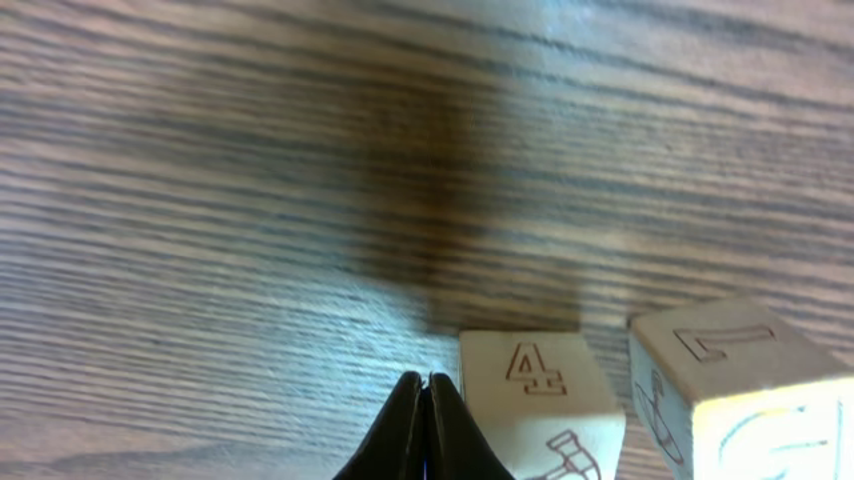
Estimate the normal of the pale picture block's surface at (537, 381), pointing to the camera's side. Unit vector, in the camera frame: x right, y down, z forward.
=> (-0.02, -0.93, -0.37)
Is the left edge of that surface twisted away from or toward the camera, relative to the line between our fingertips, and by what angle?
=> 2 deg away from the camera
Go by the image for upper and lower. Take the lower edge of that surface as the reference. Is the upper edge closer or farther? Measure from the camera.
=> farther
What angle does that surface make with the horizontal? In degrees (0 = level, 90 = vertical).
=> 88 deg
